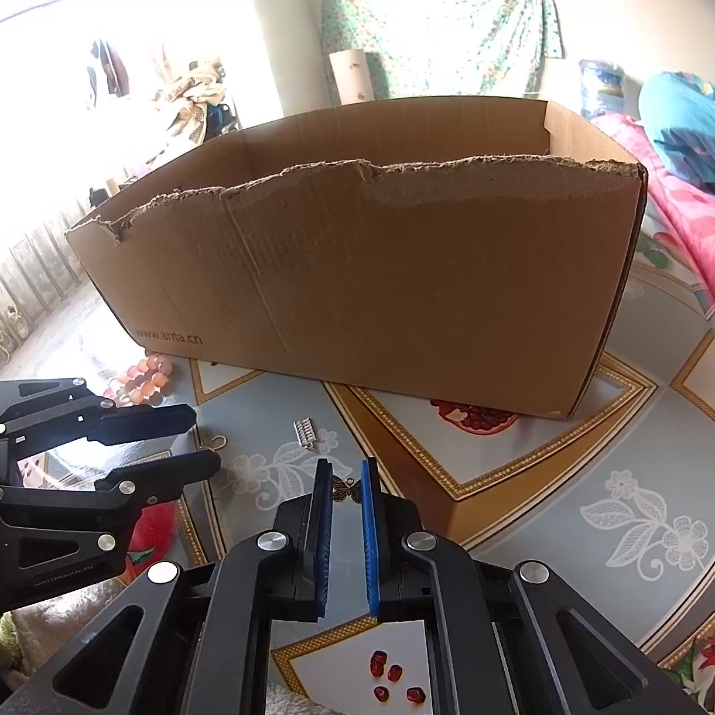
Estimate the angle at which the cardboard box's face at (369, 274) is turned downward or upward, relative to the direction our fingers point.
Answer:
Downward by 40 deg.
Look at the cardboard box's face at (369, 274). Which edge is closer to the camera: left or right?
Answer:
The right edge.
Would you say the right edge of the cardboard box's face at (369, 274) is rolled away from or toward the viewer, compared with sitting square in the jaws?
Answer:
Toward the viewer.
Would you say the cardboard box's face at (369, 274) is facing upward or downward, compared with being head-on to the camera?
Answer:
Downward.
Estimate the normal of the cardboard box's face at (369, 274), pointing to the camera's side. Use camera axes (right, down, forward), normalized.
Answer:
x=-0.34, y=0.72, z=-0.60
